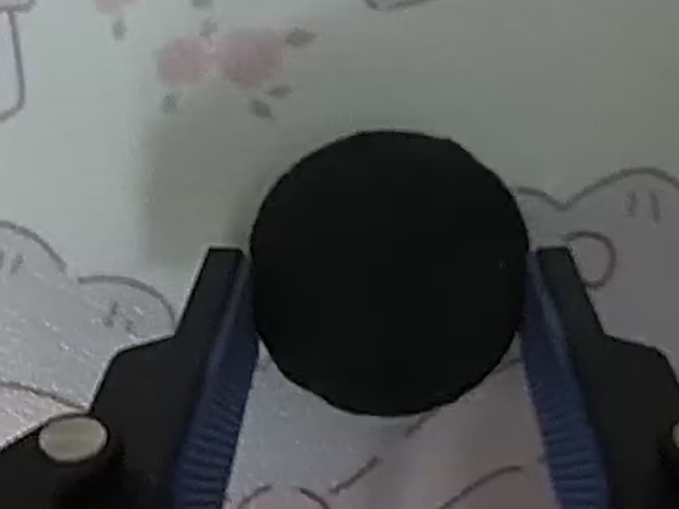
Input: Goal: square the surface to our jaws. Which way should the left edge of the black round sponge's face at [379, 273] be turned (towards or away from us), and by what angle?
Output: Turn it away from us by 3°
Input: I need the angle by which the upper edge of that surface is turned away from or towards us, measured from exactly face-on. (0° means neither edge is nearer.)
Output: Towards by 10°
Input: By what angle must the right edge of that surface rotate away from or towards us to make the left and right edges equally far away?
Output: Turn it towards us by 3°
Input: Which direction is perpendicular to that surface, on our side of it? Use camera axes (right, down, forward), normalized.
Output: [0.01, 0.15, -0.99]
